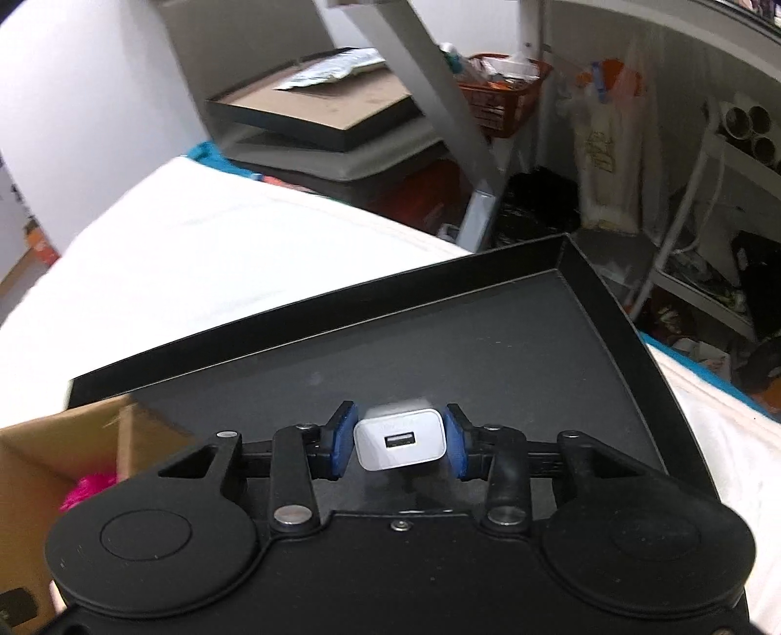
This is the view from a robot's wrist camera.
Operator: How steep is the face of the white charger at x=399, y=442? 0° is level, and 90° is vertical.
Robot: 29 degrees.
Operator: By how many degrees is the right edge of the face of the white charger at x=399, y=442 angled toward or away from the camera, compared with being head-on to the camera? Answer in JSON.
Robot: {"direction": "toward", "degrees": 3}
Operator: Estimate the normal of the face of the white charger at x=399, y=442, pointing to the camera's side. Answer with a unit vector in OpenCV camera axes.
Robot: [-0.07, -0.13, -0.99]
